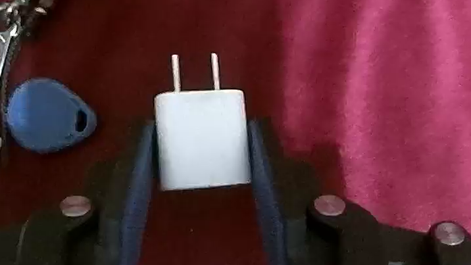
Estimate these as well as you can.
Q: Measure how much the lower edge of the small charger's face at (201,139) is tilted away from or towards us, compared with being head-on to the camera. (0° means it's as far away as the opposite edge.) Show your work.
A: Normal (right, down, forward): x=0.15, y=-0.10, z=-0.98
Result: towards by 5°
